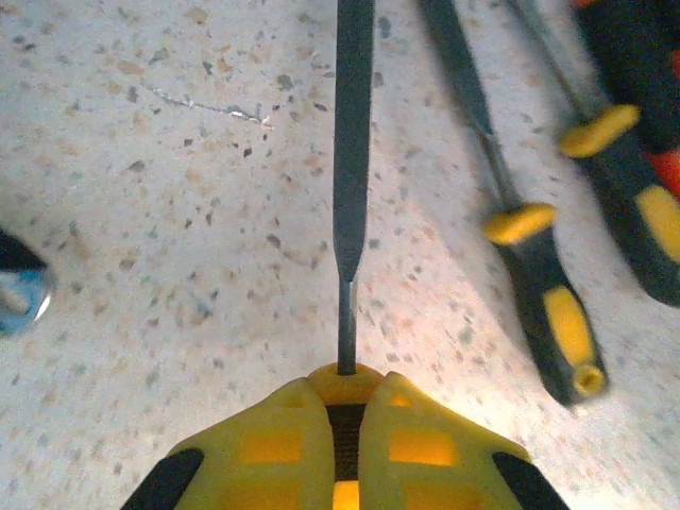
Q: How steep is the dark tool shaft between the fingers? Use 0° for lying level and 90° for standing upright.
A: 4 degrees
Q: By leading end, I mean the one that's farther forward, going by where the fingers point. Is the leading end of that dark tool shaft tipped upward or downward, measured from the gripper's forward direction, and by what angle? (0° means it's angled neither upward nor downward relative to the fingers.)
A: up by 72 degrees
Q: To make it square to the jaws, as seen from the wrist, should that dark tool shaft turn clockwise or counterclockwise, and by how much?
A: turn it CCW by 2 degrees
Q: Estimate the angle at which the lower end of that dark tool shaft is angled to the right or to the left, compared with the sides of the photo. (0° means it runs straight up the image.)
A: left by 2 degrees
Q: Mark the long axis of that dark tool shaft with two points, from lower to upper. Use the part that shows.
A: <345, 374> and <355, 0>
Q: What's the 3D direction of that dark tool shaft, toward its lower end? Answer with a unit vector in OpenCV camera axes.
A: [-0.02, 0.99, 0.17]
